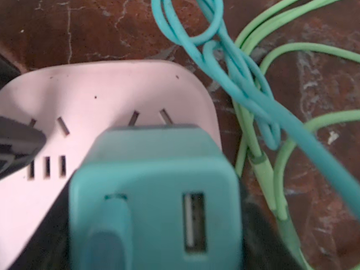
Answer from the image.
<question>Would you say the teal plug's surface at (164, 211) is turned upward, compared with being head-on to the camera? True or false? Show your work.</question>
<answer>Normal (right, down, forward): x=0.10, y=0.16, z=-0.98
Result: false</answer>
